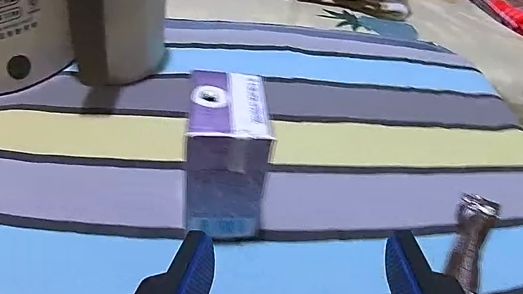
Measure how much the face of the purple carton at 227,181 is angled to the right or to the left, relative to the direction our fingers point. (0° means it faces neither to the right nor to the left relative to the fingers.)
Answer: 12° right
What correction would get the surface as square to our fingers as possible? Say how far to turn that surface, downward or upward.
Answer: turn it 23° up
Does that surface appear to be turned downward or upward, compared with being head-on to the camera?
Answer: down
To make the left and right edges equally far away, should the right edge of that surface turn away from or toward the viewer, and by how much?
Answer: turn it 5° toward the viewer
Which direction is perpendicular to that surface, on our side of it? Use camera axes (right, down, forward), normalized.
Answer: [0.12, 0.64, -0.76]
